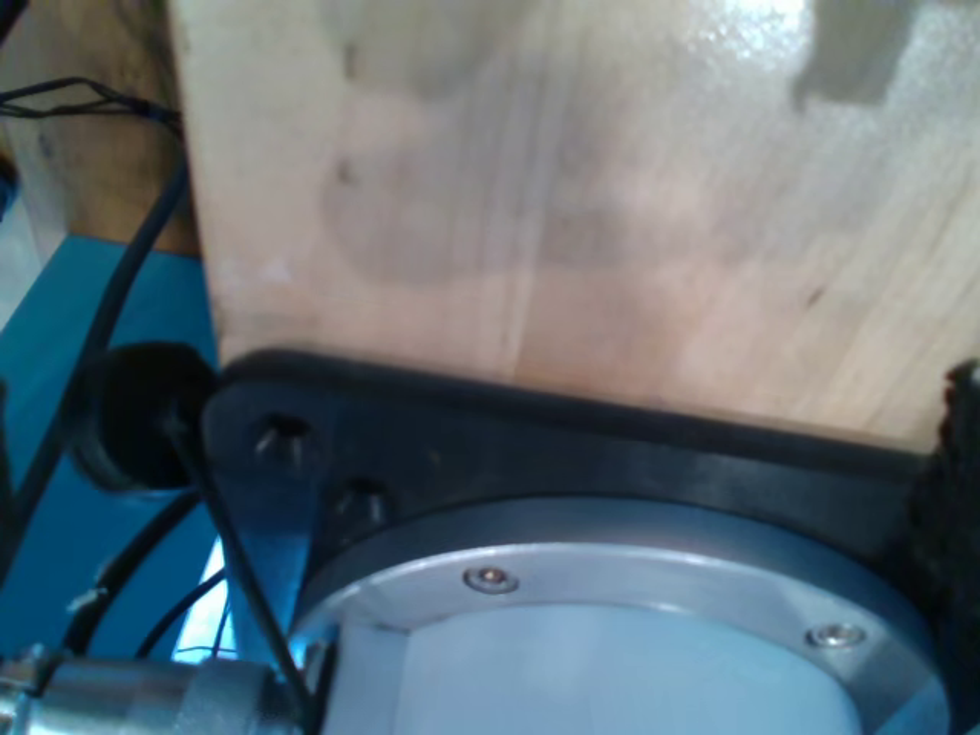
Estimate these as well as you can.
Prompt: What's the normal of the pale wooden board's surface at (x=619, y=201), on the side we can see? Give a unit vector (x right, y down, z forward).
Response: (-0.10, 0.71, -0.70)

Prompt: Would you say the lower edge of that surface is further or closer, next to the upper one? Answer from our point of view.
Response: Further

